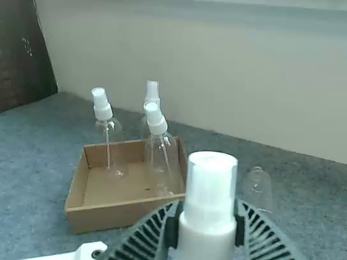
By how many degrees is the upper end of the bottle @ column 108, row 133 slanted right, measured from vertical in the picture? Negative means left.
-10
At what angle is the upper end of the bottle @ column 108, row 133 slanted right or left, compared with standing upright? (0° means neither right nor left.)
1 degree right
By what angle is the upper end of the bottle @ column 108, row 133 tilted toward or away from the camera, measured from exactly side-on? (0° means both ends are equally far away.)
42 degrees toward the camera
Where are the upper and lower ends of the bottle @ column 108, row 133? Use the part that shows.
column 99, row 87 and column 116, row 178
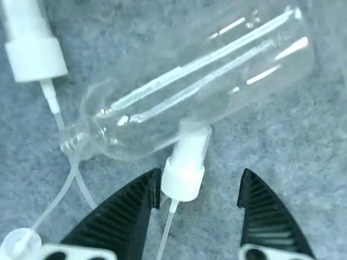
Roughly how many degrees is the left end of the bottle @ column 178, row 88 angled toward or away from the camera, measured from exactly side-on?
10 degrees away from the camera
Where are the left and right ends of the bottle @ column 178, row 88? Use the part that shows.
column 60, row 147 and column 306, row 24
